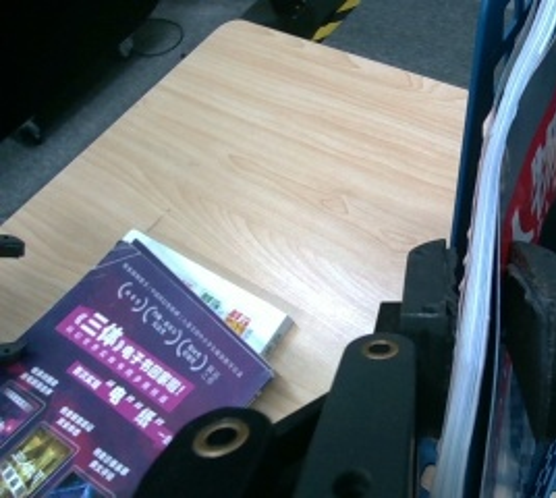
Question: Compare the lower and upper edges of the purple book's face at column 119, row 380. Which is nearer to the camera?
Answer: The lower edge

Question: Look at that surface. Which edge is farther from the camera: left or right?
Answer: The left edge

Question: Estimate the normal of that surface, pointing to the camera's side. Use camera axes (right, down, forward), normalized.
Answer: [-0.37, -0.45, -0.81]

